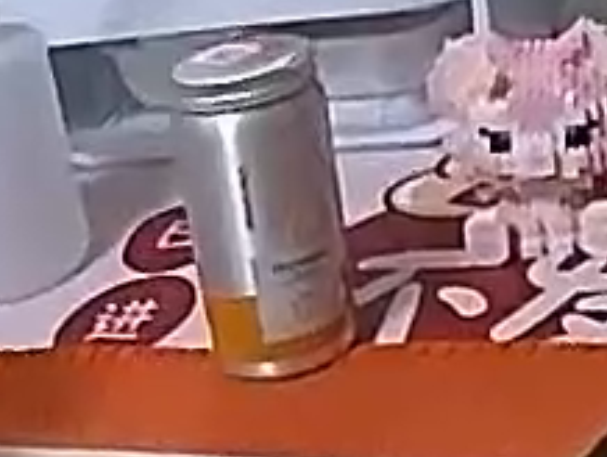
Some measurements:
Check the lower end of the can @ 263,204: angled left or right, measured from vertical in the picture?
Right.
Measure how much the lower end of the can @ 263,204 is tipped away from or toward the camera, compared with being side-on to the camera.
17° away.
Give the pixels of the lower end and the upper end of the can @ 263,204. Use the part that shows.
296,373 and 234,36
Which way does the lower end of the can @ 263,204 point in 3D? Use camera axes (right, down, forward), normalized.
(0.19, 0.93, 0.31)
